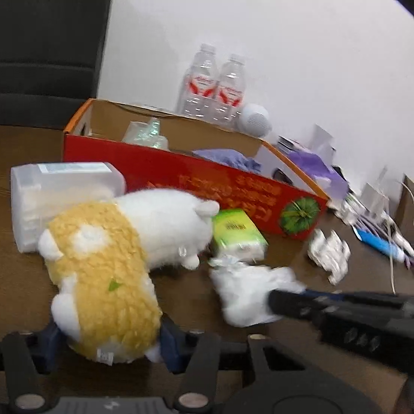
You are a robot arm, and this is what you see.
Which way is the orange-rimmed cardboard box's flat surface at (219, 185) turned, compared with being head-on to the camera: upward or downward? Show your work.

Normal (right, down, forward): (0.22, 0.55, -0.80)
Result: Down.

